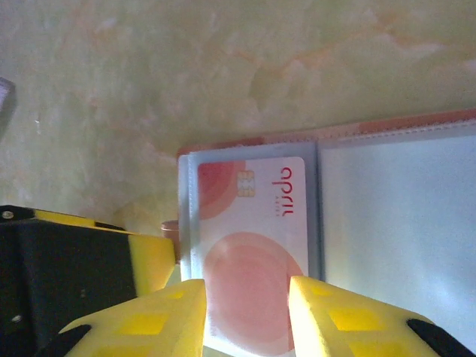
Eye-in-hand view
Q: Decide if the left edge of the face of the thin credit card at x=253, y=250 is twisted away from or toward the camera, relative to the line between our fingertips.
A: Away from the camera.
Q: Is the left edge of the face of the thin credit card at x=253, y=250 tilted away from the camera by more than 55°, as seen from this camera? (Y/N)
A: N
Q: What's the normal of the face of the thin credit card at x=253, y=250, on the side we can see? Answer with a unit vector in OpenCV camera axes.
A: x=-0.57, y=0.04, z=-0.82
